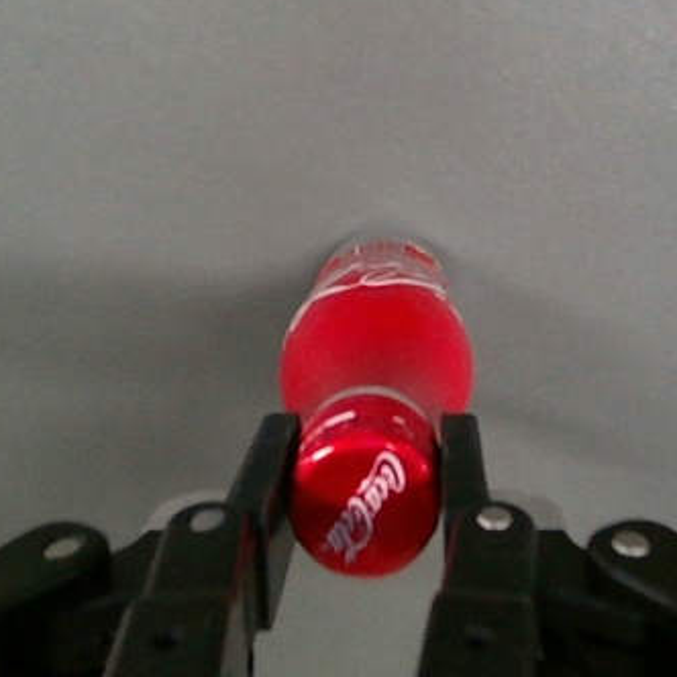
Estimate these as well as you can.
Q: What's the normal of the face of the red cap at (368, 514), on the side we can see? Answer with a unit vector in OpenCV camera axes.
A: x=-0.10, y=0.26, z=-0.96
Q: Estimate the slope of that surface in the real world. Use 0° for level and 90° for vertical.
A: 1 degree.
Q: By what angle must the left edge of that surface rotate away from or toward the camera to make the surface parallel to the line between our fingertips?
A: 0 degrees.
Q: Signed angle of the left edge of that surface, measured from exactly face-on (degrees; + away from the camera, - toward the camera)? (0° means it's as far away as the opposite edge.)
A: 4
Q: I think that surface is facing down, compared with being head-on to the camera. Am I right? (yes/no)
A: Yes.
